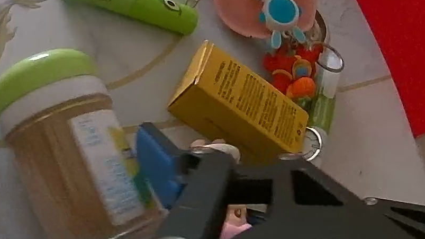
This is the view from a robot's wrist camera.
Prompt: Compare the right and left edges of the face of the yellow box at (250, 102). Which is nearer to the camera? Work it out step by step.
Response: Normal (right, down, forward): [0.53, -0.36, -0.77]
Result: The left edge.

